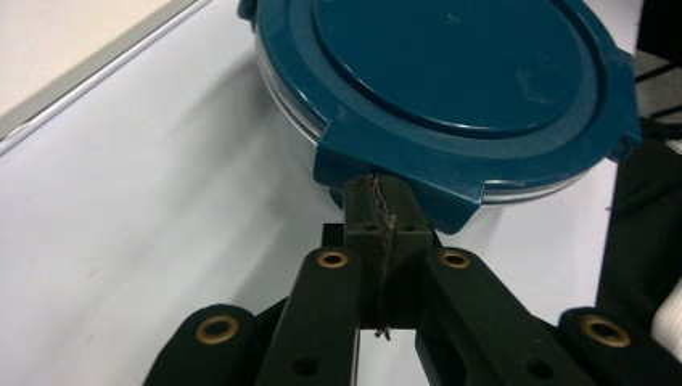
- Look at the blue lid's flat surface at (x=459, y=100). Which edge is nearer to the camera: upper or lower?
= the lower edge
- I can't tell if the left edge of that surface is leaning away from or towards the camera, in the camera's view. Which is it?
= towards the camera
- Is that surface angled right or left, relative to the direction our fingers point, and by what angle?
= 9 degrees right
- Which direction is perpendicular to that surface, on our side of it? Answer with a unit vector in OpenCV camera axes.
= [0.12, -0.39, -0.91]
